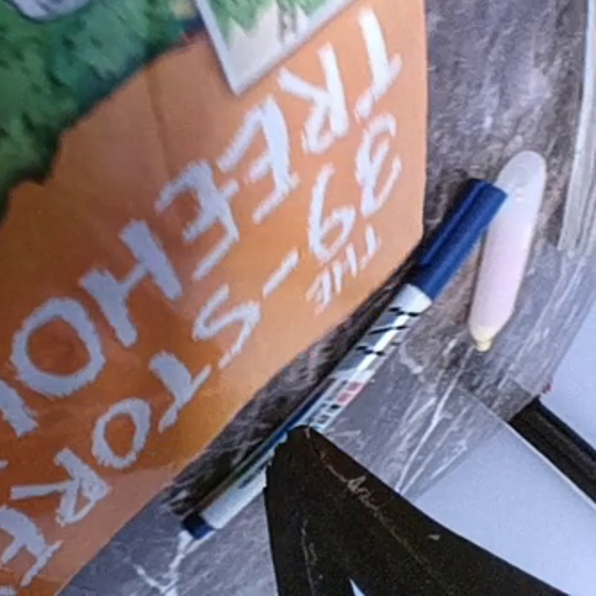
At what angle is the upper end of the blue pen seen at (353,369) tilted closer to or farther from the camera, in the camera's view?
Farther from the camera by 2 degrees
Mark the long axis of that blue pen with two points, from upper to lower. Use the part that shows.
(496,186) and (186,529)
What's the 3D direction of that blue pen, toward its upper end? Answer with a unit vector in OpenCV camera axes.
(0.67, -0.74, 0.06)
